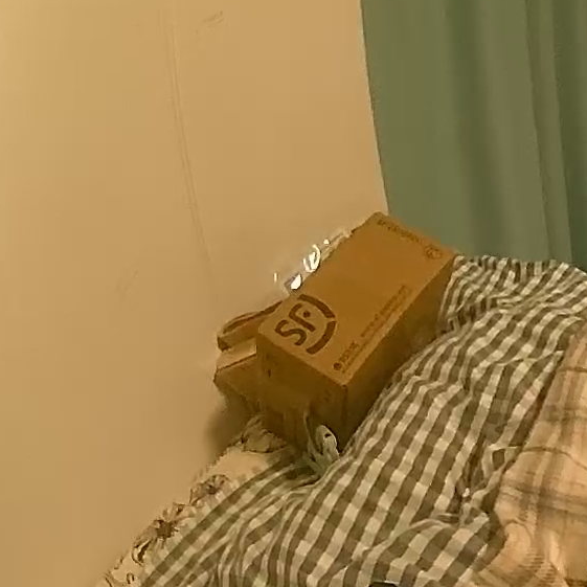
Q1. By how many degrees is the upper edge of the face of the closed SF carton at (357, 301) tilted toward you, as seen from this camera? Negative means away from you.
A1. -41

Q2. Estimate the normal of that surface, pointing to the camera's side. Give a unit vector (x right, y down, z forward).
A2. x=0.02, y=-0.67, z=-0.74

